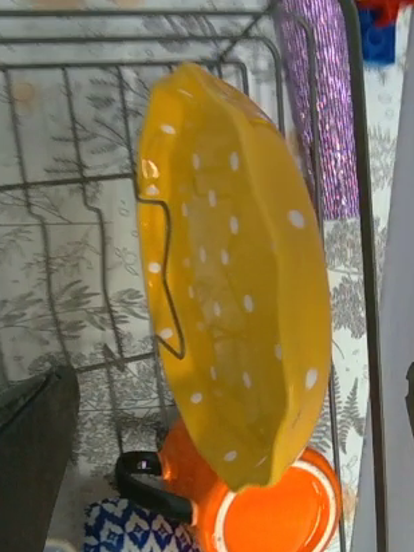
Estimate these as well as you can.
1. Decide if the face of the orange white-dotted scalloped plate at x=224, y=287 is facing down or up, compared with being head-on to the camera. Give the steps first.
Normal (right, down, forward): (-0.92, 0.17, -0.35)
Result: down
